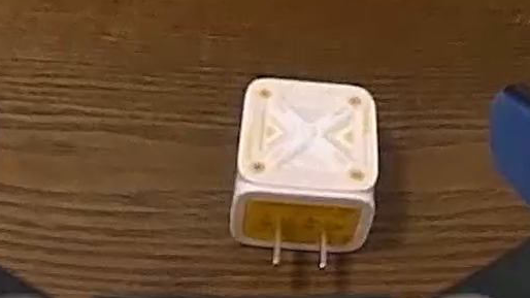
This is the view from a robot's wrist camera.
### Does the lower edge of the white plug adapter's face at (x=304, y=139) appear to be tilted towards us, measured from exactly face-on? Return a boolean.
True

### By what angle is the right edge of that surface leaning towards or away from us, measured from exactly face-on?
9 degrees away from us

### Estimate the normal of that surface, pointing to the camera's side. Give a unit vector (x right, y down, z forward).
(0.09, -0.58, -0.81)

